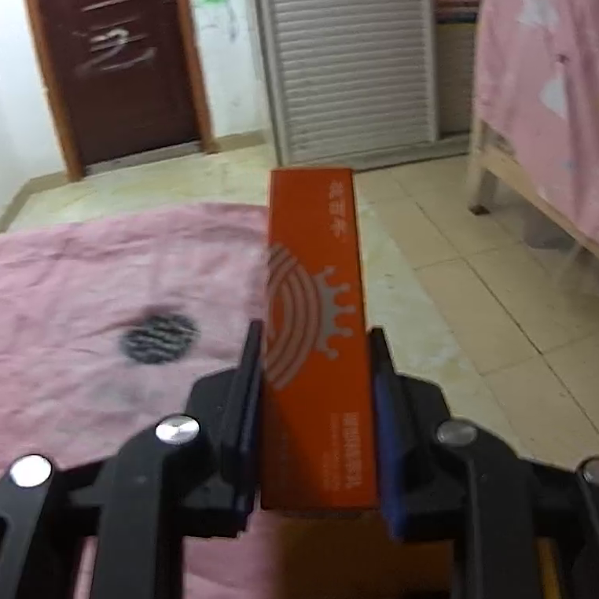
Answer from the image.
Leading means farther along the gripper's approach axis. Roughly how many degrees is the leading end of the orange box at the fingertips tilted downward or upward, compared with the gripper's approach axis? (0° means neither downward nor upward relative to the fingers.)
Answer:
38° upward
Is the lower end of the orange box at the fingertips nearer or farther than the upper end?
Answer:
nearer
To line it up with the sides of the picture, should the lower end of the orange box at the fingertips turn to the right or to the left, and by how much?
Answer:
turn it 1° to the left
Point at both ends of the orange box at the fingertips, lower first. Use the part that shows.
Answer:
(318, 511) and (310, 168)
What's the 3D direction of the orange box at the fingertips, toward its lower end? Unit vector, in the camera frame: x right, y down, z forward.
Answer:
(0.00, 0.88, -0.48)
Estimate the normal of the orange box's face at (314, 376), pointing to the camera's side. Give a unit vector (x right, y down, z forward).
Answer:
(-0.06, -0.48, -0.88)
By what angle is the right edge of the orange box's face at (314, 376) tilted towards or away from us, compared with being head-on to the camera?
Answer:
2° towards us
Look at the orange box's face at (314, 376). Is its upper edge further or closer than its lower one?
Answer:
further
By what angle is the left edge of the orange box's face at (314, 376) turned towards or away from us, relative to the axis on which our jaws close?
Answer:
2° away from us
